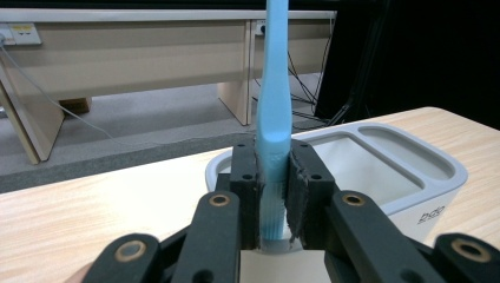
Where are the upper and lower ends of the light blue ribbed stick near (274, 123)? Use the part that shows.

(278, 0) and (271, 239)

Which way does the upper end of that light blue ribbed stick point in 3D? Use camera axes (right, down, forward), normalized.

(0.01, -0.97, -0.22)

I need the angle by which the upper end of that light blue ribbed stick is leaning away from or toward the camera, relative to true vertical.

18° away from the camera.

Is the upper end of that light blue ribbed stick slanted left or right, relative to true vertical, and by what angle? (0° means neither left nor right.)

3° left.

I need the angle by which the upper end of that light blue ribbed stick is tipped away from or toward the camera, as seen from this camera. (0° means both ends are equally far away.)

11° toward the camera.

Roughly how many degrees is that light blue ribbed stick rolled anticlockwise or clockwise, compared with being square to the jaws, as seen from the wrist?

0°.

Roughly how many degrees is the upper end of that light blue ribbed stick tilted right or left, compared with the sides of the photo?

2° right.

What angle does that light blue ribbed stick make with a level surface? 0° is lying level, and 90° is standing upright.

72°.

